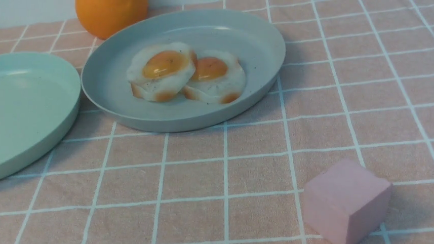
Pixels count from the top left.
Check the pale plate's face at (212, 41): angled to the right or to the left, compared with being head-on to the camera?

left

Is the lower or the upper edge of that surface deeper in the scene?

upper

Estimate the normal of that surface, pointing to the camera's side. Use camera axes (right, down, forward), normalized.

(-0.10, -0.77, -0.63)

